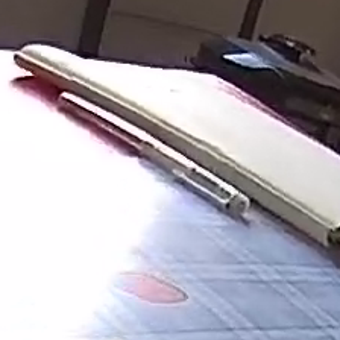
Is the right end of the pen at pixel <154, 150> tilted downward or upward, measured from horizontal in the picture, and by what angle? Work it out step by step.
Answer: Ends: right <246, 211>; left <60, 94>
Result: 32 deg down.
